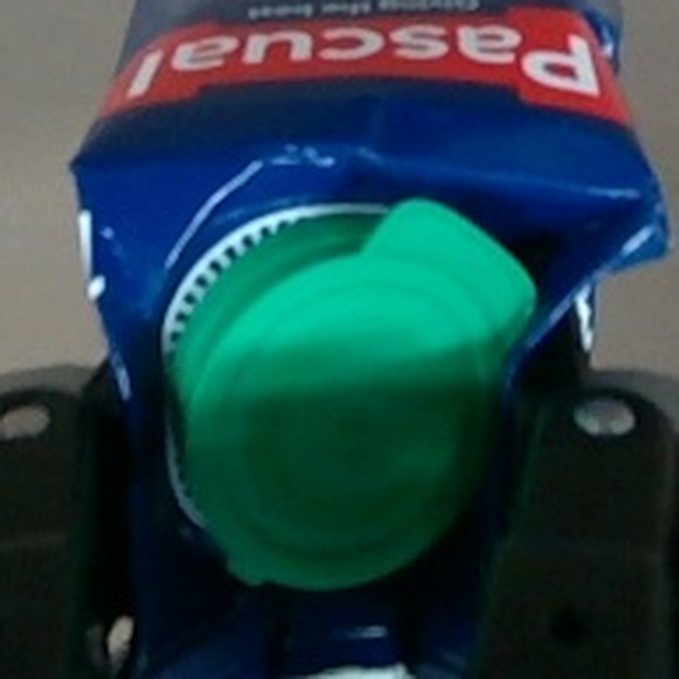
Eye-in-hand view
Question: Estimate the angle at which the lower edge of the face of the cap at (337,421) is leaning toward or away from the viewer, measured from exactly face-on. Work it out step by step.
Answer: Normal (right, down, forward): [0.01, 0.34, -0.94]
Result: Away from the viewer by 23 degrees.

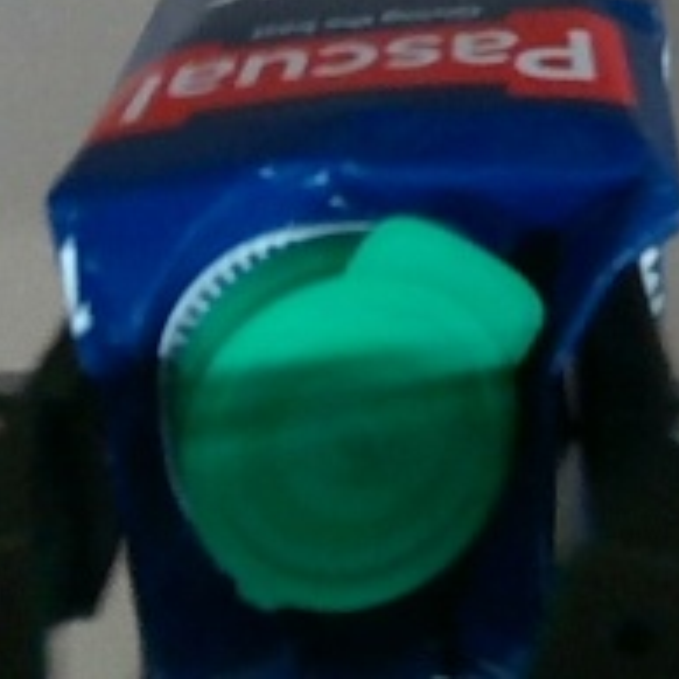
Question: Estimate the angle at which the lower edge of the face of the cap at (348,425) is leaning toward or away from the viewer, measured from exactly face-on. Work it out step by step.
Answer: Normal (right, down, forward): [-0.09, 0.39, -0.92]
Result: Away from the viewer by 26 degrees.

